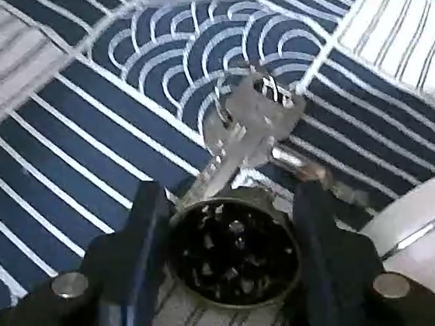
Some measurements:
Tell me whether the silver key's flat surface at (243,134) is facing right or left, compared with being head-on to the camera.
Right.
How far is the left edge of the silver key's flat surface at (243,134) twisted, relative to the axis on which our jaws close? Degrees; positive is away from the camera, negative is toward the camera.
-9
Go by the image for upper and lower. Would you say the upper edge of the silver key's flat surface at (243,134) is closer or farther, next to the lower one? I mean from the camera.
Farther.
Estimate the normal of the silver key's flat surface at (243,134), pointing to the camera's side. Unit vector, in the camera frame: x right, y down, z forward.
x=0.15, y=-0.43, z=-0.89
